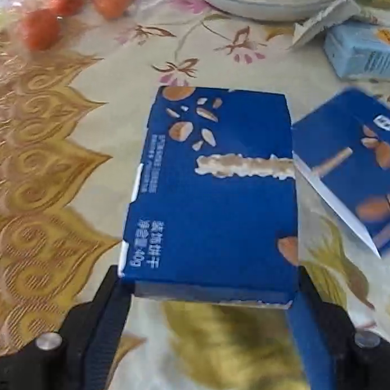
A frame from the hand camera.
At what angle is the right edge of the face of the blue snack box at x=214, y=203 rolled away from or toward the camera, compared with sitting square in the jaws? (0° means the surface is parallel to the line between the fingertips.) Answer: 0 degrees.
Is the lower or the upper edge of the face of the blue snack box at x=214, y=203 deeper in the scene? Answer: Upper.
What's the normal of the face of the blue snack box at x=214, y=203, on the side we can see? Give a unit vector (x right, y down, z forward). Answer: x=-0.01, y=-0.52, z=-0.86
